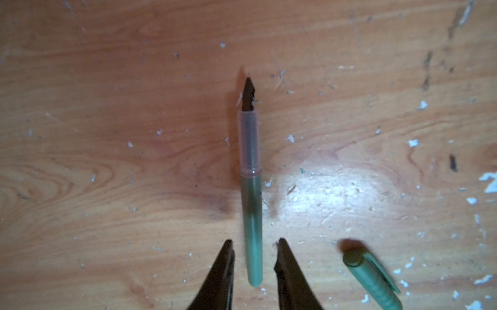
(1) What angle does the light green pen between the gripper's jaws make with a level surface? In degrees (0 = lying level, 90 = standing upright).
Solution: 2°
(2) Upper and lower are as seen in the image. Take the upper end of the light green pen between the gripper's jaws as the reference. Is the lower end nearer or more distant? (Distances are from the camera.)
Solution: more distant
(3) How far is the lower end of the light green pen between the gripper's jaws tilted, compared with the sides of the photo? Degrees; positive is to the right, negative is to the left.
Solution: 3
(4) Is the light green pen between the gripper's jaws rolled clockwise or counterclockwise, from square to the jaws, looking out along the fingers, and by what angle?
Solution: CCW by 2°
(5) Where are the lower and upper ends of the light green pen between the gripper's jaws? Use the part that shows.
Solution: (256,286) and (246,77)
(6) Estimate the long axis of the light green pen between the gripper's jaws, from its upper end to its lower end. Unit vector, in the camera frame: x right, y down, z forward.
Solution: (0.05, 0.94, 0.34)
